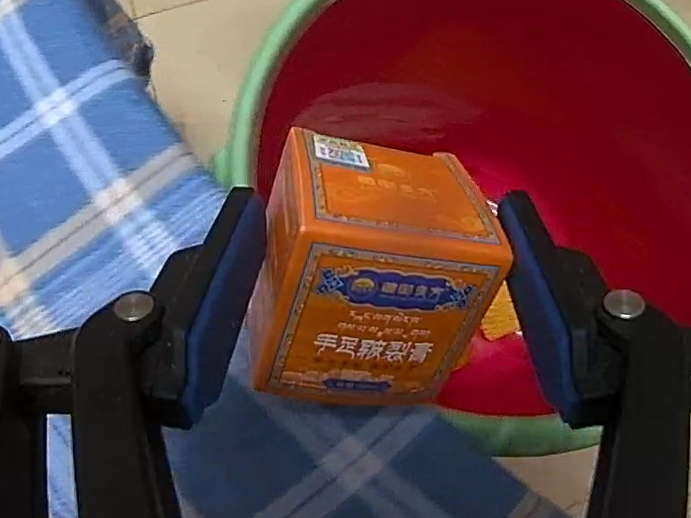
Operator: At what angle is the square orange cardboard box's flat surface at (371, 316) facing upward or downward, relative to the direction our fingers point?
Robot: 3 degrees down
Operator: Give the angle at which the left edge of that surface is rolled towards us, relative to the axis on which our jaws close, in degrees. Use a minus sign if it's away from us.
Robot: 6
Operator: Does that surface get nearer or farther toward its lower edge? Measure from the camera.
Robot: farther
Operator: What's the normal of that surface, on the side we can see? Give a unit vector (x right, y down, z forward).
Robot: [0.04, 0.63, -0.77]
